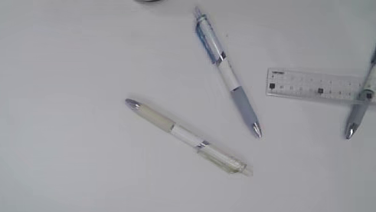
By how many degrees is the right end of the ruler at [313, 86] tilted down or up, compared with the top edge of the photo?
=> Down by 6 degrees
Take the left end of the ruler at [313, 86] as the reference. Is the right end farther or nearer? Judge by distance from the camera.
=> Farther
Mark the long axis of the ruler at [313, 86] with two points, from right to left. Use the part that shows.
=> [364, 92] and [265, 81]
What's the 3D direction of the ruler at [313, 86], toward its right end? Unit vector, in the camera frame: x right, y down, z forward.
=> x=0.97, y=0.12, z=0.19
